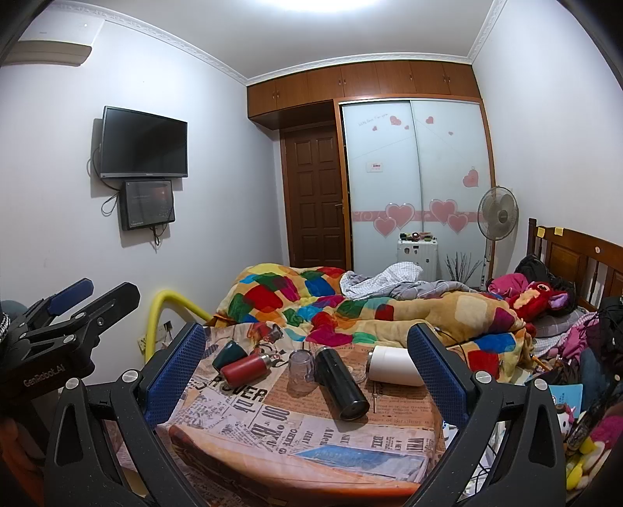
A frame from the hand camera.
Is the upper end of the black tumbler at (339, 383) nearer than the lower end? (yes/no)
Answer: No
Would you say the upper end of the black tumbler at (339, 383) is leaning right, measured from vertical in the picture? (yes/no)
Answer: No
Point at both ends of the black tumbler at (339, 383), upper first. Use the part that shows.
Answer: (319, 349) and (360, 417)
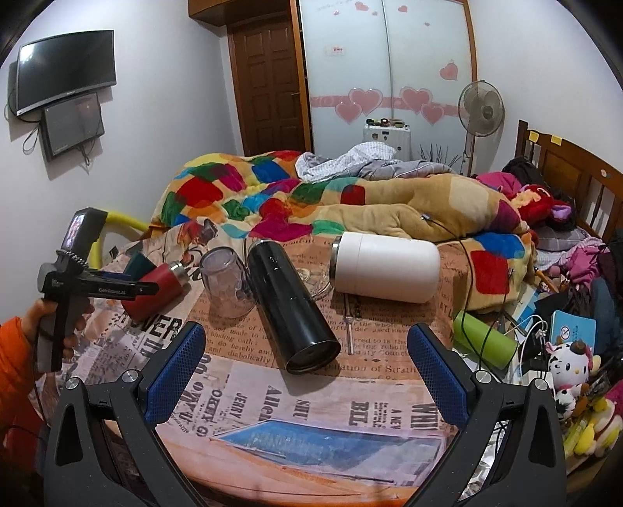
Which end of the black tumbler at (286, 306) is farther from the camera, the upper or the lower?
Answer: Upper
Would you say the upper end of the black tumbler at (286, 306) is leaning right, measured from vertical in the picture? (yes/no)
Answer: No
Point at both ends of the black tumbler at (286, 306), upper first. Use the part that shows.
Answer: (258, 242) and (317, 369)
